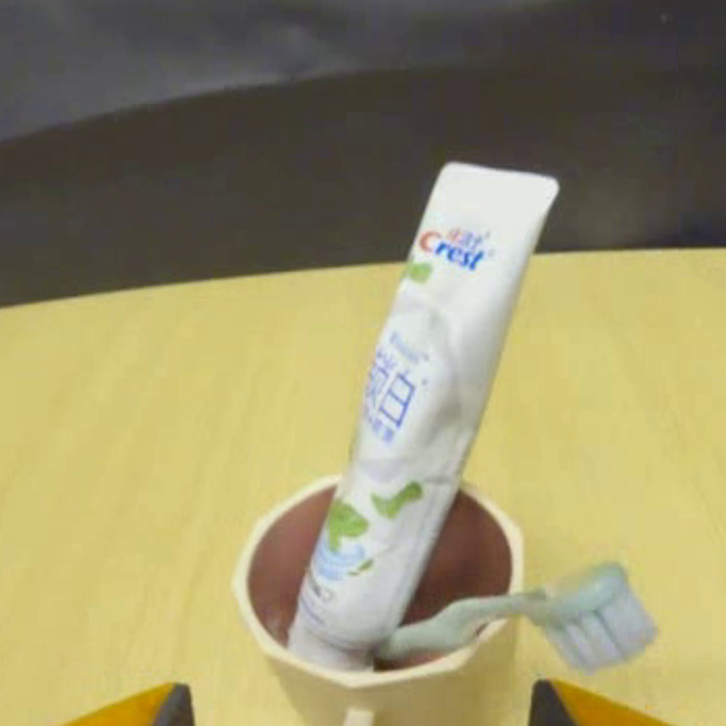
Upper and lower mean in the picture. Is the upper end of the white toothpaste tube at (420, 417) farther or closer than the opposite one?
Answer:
closer
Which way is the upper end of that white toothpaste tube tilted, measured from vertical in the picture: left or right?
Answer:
right
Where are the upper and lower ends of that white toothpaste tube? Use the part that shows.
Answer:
(501, 164) and (330, 668)
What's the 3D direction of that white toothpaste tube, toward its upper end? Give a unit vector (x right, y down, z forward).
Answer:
[0.26, -0.95, -0.18]
